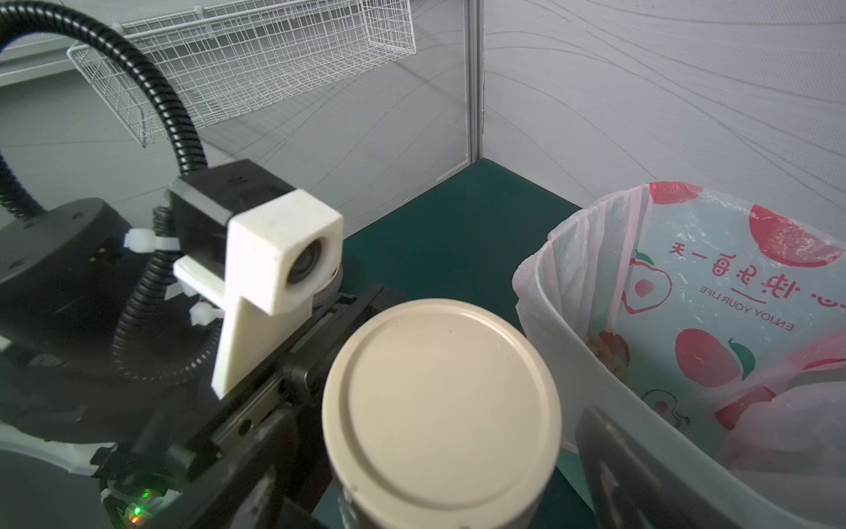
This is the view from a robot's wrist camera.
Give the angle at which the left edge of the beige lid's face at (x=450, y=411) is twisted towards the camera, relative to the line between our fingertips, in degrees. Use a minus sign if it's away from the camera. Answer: 1
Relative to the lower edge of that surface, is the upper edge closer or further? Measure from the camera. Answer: Further.
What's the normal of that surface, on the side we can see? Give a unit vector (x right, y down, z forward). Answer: (-0.01, -0.69, -0.73)
